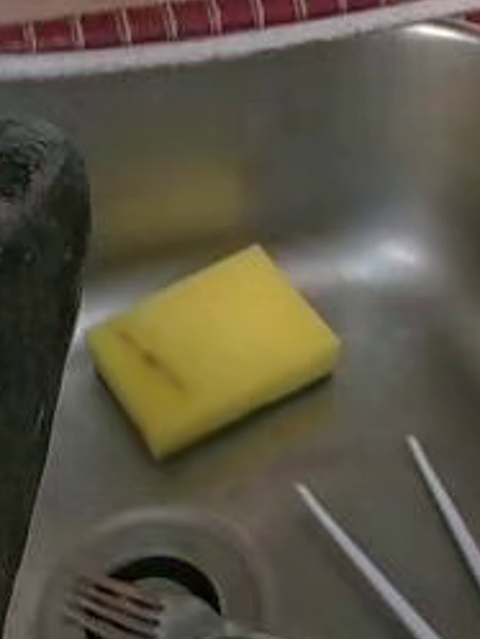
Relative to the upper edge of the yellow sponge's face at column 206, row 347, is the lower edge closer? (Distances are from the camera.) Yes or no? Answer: yes
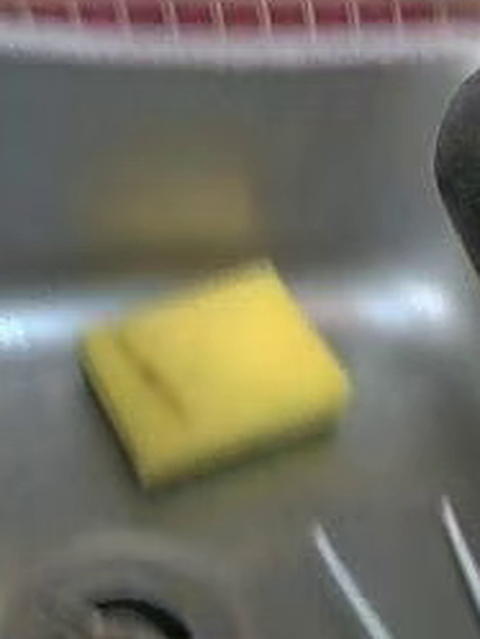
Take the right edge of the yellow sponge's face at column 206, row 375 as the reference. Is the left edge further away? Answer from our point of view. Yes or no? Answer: no
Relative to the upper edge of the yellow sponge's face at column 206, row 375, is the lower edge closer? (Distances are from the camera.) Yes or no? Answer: yes
